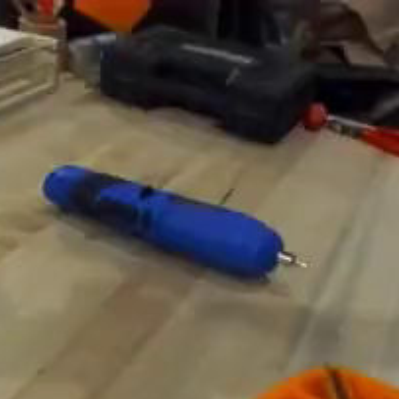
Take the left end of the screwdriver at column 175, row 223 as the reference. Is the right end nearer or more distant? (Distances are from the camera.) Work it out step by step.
Ends: right column 304, row 268; left column 45, row 178
Axis, left to right (right, down, forward): x=0.90, y=0.29, z=-0.33
Result: Nearer
